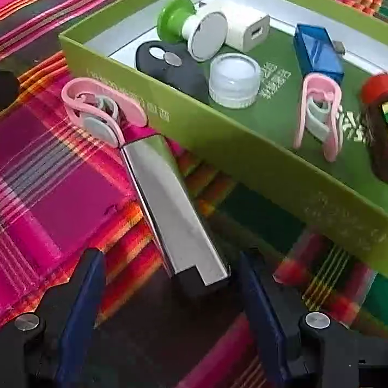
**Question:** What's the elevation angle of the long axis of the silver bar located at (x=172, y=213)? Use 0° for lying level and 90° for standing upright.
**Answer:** 6°.

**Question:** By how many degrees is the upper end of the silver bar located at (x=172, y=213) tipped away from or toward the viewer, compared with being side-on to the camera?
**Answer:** 22° away.

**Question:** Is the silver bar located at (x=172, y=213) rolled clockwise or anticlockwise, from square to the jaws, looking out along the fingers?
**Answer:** Anticlockwise.

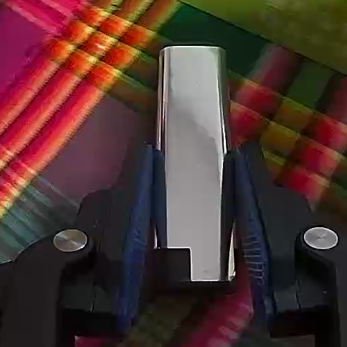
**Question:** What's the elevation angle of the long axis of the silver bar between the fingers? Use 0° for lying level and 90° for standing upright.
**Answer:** 0°.

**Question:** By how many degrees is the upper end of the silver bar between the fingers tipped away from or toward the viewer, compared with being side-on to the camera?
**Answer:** 23° away.

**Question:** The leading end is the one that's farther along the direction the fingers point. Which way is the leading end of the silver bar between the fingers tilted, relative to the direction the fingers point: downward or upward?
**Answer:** Up.

